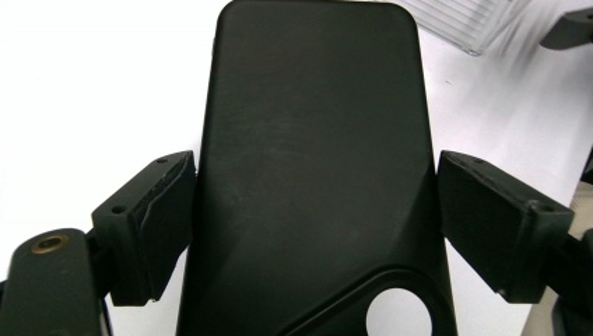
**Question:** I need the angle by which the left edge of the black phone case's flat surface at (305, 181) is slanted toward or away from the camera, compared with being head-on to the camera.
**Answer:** Toward by 1°

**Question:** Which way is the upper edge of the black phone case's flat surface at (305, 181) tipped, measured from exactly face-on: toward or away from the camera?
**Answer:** Away

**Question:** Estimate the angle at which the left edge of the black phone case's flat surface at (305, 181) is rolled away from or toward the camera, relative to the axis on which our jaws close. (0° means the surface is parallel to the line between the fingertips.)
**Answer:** 0°

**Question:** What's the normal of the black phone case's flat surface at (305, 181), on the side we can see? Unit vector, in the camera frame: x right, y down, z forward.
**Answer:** (-0.01, -0.32, -0.95)

